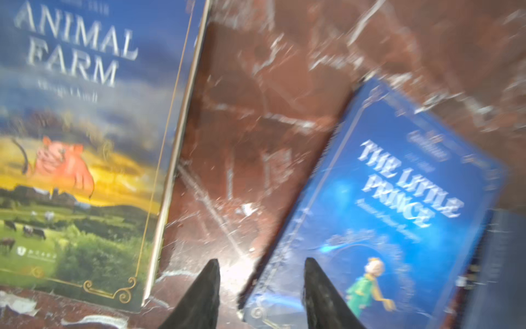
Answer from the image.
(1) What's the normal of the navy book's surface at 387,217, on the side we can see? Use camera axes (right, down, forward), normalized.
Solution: (0.06, 0.03, -1.00)
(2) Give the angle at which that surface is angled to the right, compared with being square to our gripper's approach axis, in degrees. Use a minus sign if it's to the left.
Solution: 3
